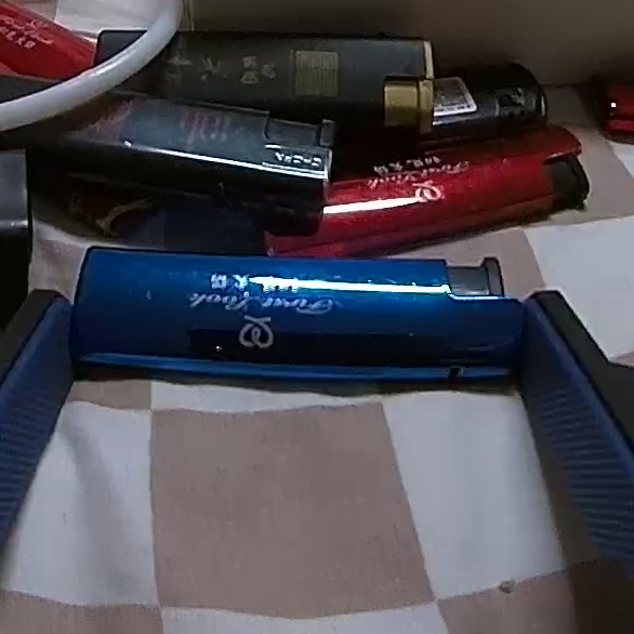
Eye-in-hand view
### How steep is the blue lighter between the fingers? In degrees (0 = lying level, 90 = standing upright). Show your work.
Ends: right x=525, y=330; left x=70, y=302
Axis, left to right (right, down, forward): [1.00, 0.06, 0.05]
Up: [0.12, -0.58, -0.81]
Result: 2 deg.

